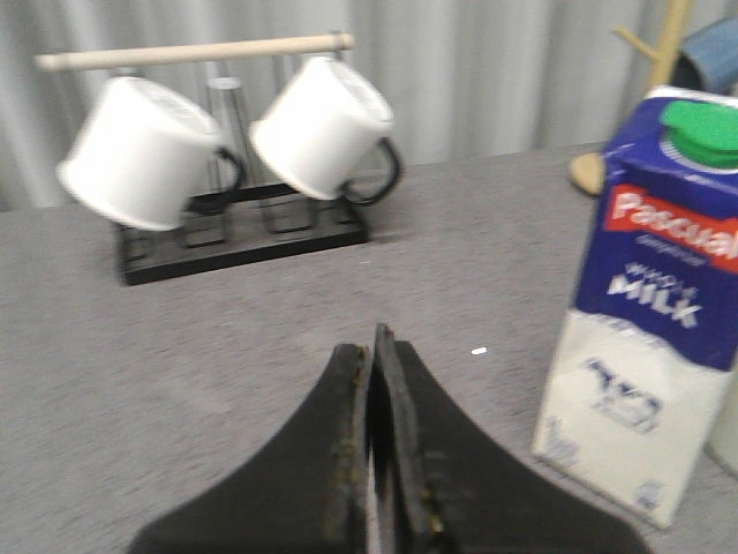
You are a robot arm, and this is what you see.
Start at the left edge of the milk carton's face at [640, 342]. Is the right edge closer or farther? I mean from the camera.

closer

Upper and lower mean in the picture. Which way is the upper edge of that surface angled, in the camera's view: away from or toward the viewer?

toward

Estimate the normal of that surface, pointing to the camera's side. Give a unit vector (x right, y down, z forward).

(-0.58, 0.46, -0.67)

